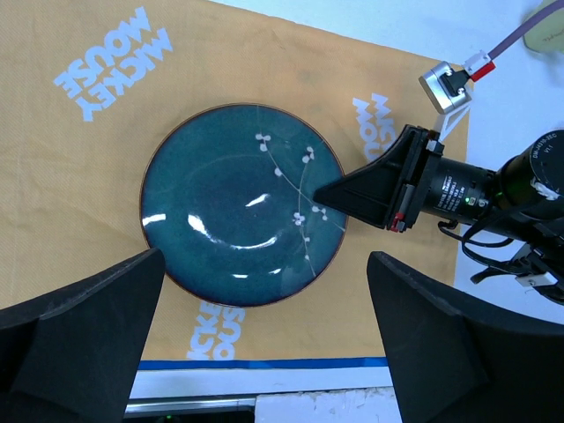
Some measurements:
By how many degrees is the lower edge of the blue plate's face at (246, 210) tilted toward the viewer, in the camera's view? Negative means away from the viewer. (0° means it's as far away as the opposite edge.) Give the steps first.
Normal (right, down, forward): [0.22, 0.04, -0.97]
Result: -2
